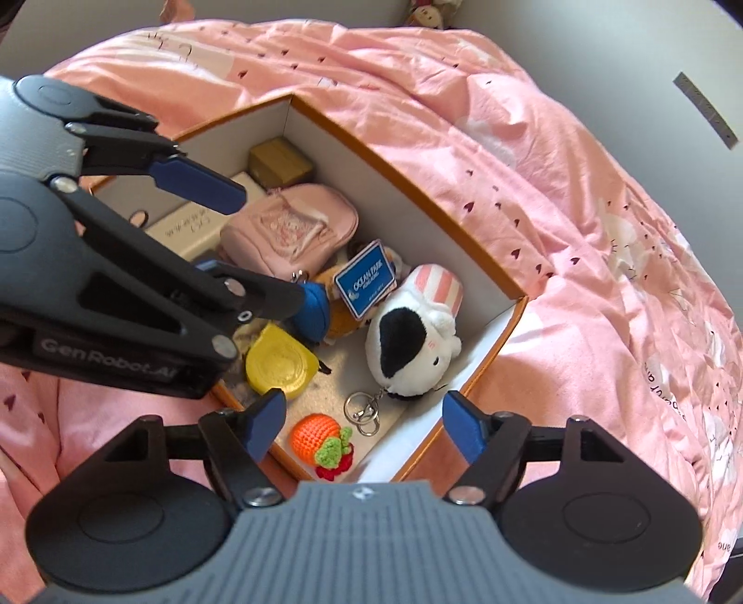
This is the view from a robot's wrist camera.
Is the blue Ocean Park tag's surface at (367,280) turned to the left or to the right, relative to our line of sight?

right

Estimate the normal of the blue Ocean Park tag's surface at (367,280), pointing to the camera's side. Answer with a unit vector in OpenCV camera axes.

x=0.75, y=-0.03, z=-0.66

